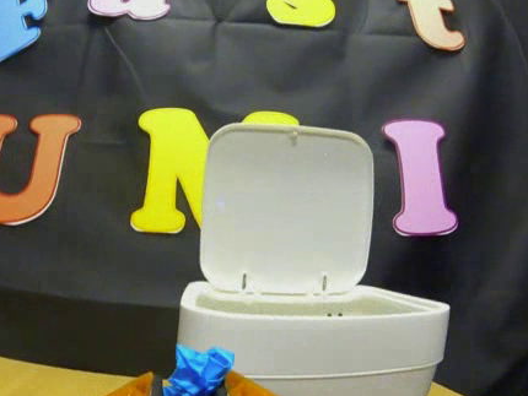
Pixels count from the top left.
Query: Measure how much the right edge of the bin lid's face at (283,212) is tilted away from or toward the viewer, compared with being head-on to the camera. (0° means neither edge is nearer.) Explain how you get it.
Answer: Normal (right, down, forward): (0.11, -0.05, -0.99)
Result: 9° away from the viewer
